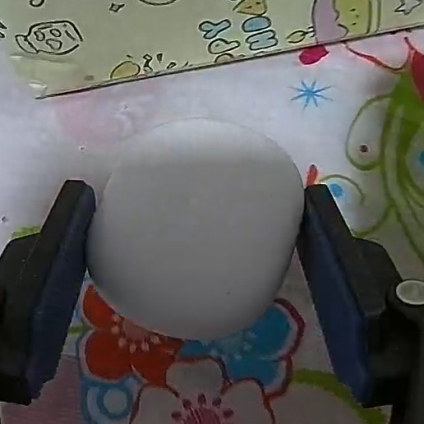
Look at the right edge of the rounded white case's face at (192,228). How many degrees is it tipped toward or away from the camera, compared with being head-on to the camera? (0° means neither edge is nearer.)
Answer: 7° toward
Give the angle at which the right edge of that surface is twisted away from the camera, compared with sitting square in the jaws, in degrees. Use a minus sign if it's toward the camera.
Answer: -8
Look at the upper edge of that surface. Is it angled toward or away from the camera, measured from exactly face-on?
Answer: away
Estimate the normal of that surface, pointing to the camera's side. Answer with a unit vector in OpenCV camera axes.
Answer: (-0.08, -0.36, -0.93)
